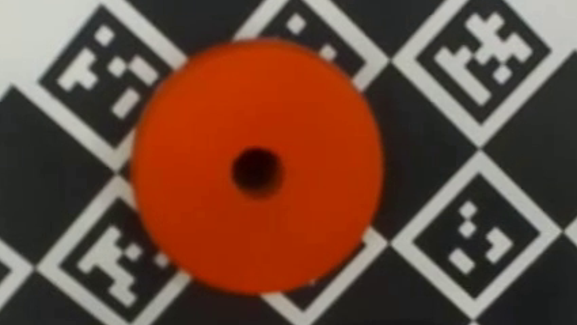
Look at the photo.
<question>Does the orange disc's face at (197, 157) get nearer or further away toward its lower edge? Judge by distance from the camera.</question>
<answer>Further away.</answer>
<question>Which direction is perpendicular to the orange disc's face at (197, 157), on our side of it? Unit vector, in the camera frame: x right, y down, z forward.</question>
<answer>(0.11, 0.15, -0.98)</answer>
